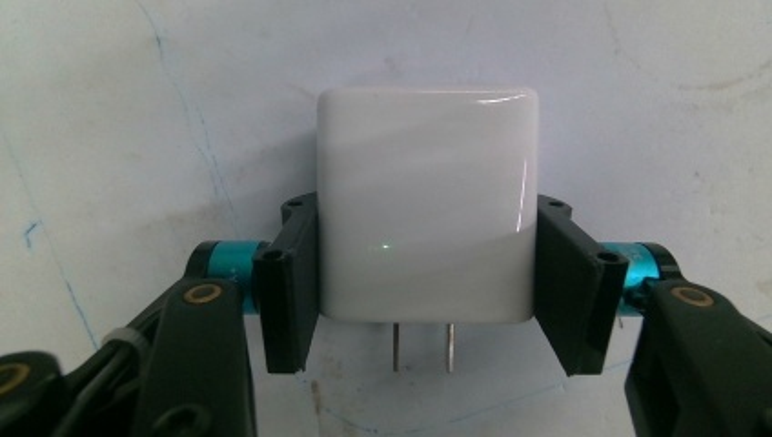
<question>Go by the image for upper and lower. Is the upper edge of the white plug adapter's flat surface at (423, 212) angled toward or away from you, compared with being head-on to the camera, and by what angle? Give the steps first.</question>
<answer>Normal (right, down, forward): [-0.05, 0.10, -0.99]
Result: 5° toward me</answer>
